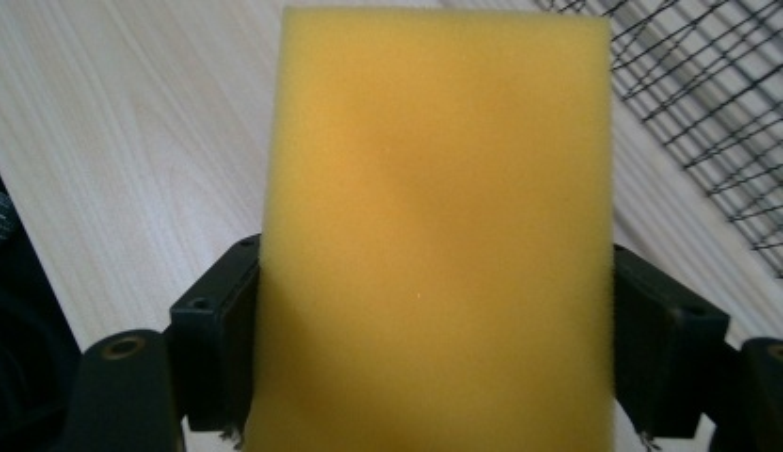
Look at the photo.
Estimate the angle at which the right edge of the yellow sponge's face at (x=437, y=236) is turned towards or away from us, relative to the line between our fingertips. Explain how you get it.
Normal (right, down, forward): x=0.00, y=-0.04, z=-1.00
Line between the fingertips: x=1.00, y=0.01, z=0.03
Result: 1 degree towards
